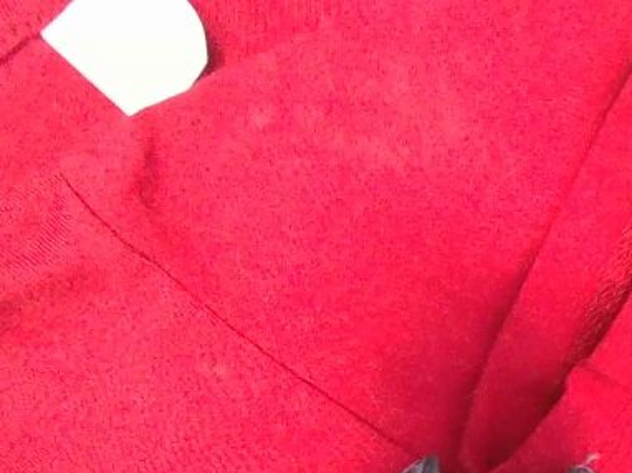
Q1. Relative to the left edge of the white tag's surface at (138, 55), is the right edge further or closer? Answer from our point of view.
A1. closer

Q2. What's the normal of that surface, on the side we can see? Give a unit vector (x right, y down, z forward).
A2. [-0.15, -0.01, -0.99]

